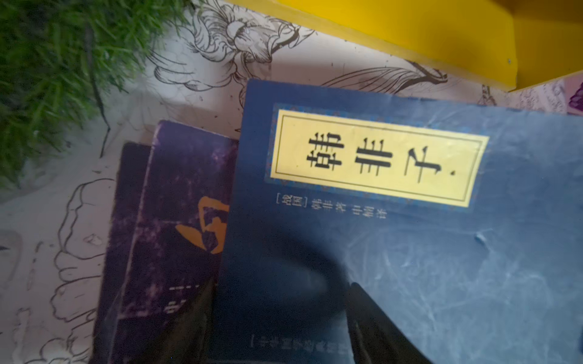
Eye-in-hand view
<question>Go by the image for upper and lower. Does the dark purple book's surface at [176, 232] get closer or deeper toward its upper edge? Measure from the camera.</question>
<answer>Closer.</answer>
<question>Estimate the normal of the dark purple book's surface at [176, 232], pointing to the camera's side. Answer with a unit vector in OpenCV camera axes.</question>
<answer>x=0.59, y=0.10, z=-0.80</answer>
